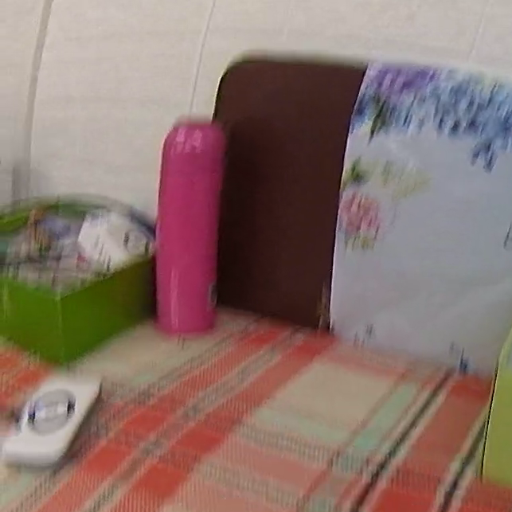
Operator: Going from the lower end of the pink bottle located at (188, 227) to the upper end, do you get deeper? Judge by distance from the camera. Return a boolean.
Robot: False
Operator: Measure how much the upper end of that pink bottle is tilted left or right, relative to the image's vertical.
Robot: Right by 3 degrees.
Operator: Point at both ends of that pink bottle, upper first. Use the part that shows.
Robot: (199, 119) and (187, 335)
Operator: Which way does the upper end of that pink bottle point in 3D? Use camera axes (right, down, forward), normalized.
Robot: (0.03, -0.98, -0.22)
